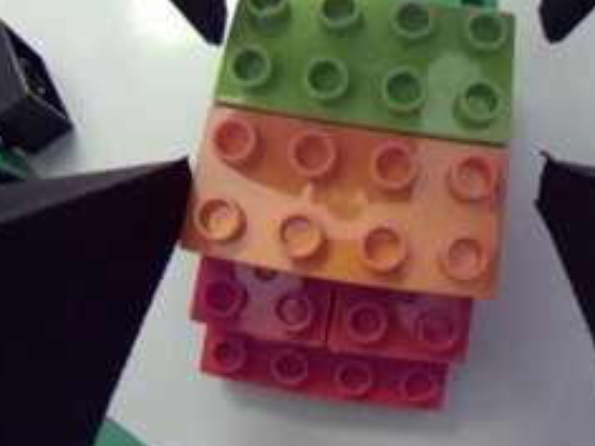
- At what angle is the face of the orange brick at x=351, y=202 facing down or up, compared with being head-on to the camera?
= 8° up
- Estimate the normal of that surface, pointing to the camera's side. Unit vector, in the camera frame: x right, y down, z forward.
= [-0.07, -0.10, -0.99]
